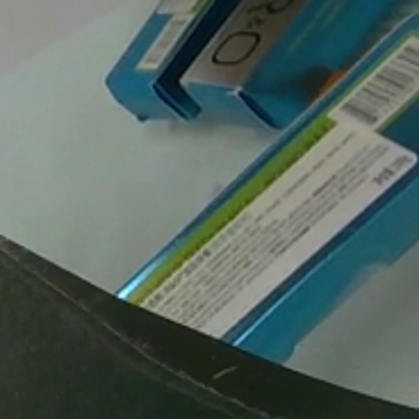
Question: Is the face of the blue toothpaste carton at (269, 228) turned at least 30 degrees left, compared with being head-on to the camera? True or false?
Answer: False

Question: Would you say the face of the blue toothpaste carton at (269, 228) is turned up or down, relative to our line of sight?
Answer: Up

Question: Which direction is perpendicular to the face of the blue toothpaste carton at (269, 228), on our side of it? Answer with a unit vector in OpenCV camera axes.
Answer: x=-0.31, y=-0.46, z=-0.83

